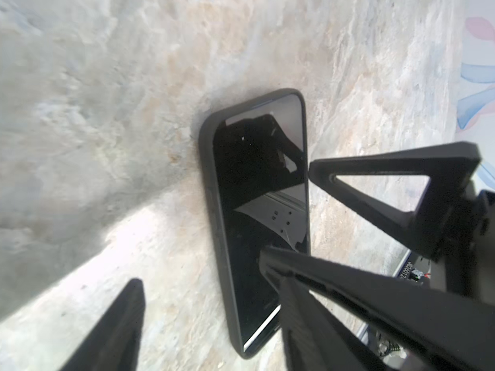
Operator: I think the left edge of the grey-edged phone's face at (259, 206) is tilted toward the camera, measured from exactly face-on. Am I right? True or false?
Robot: true
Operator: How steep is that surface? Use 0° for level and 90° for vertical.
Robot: 0°
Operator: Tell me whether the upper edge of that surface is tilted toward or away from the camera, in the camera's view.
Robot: toward
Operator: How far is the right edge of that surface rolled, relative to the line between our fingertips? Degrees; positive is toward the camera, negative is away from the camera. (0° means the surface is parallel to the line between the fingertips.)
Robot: -36
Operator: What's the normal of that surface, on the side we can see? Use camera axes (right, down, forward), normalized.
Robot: x=0.70, y=0.27, z=-0.66
